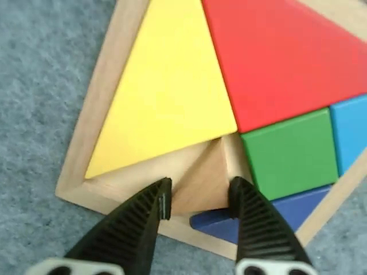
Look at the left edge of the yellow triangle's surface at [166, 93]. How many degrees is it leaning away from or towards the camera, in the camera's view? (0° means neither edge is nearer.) away from the camera by 3 deg
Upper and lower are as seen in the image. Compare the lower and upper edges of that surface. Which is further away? the lower edge
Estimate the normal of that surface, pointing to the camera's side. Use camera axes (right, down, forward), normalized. [0.00, 0.40, -0.91]
